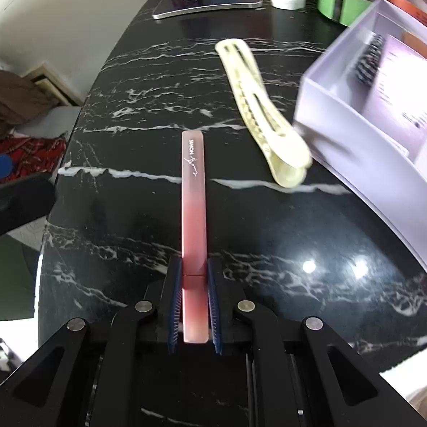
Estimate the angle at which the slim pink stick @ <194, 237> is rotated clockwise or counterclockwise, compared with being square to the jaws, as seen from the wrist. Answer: counterclockwise by 1 deg
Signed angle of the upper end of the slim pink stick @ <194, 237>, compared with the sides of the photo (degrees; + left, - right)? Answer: 1
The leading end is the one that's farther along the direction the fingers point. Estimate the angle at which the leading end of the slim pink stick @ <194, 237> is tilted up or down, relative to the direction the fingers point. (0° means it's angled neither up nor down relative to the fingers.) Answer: up by 61 deg
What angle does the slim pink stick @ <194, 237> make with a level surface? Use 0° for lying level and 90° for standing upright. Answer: 1 deg
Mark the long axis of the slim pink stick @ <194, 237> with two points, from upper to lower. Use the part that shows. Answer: <192, 130> and <195, 343>
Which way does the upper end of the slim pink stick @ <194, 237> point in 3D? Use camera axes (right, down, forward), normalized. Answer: [-0.03, -0.98, 0.19]
